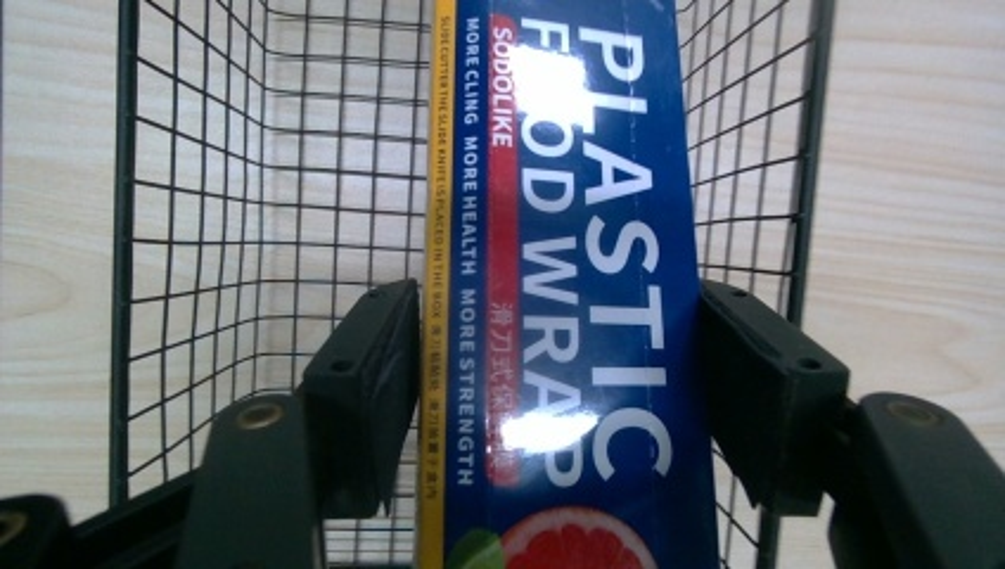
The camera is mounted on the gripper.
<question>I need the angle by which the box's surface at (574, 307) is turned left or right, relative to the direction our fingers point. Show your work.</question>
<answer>Normal (right, down, forward): [0.17, -0.21, -0.96]
Fingers: [0.00, -0.30, 0.95]
Result: Right by 11°</answer>
